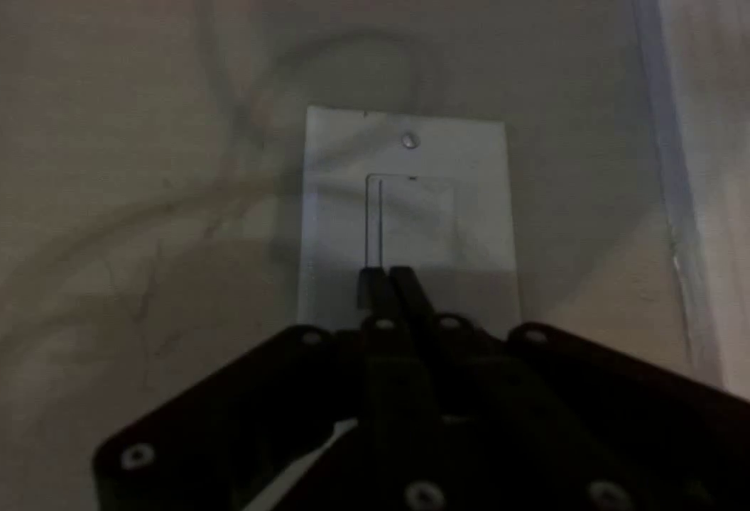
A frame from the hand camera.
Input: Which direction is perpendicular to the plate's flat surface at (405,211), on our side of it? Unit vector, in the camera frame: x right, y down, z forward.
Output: (0.24, -0.27, -0.93)
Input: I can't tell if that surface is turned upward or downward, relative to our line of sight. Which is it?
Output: up
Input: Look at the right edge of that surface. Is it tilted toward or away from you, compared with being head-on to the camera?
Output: away
